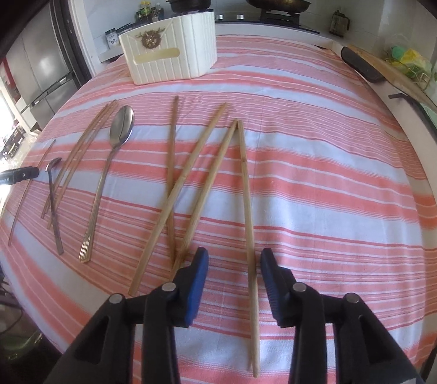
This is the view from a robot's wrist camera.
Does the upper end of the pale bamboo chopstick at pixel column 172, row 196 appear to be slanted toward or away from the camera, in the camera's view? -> Away
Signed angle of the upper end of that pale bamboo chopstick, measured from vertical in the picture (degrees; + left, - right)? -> -26
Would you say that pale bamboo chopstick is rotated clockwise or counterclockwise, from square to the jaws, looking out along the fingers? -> Clockwise
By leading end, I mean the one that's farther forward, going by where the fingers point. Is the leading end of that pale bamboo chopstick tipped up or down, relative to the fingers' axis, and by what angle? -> 48° up
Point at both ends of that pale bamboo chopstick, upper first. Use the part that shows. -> column 226, row 103 and column 132, row 295
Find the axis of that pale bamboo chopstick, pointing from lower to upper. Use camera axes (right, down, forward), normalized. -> x=0.32, y=-0.82, z=0.46
